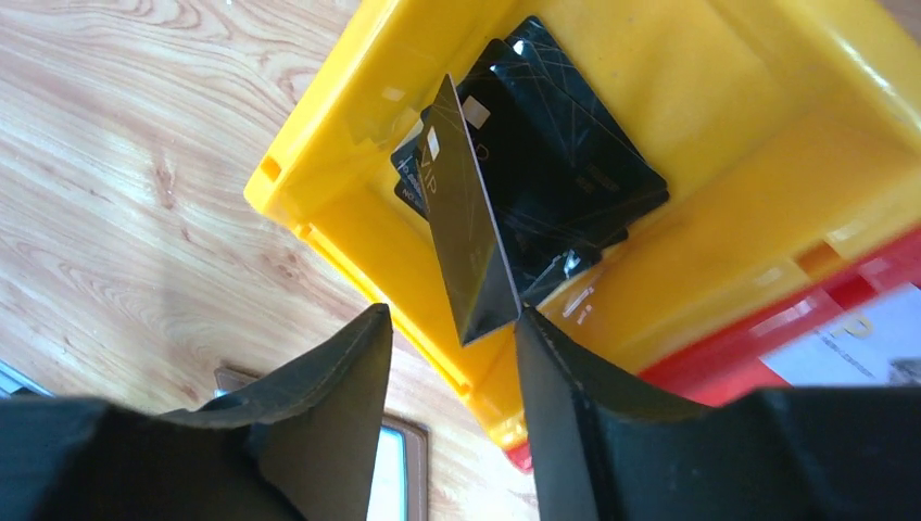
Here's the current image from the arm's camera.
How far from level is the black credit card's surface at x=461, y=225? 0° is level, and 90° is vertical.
44°.
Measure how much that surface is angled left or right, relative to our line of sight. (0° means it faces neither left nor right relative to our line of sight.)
60° left.
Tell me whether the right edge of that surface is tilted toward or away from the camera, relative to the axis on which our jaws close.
Toward.
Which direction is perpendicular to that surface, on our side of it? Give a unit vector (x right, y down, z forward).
x=-0.86, y=0.01, z=-0.51
